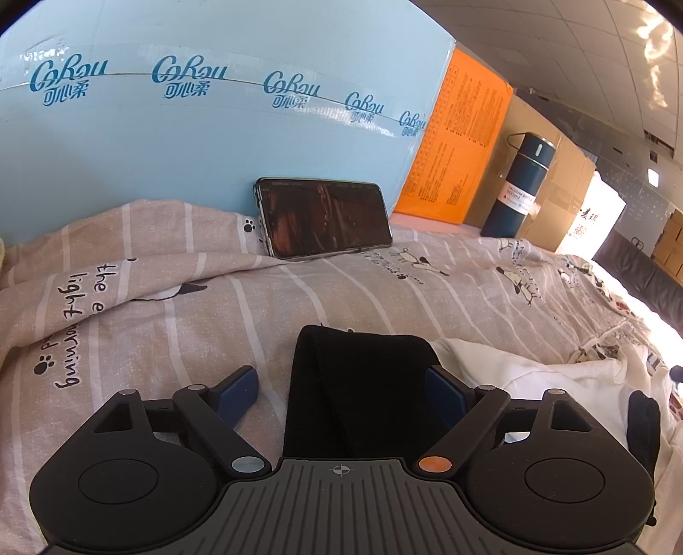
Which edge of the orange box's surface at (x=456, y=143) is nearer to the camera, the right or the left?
Left

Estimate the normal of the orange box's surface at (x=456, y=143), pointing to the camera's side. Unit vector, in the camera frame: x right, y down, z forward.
(0.35, 0.55, -0.76)

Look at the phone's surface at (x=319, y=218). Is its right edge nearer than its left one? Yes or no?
No

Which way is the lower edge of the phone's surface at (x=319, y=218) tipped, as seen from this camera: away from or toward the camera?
Toward

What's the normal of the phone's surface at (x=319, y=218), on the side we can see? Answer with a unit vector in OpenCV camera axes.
(0.67, -0.16, -0.72)

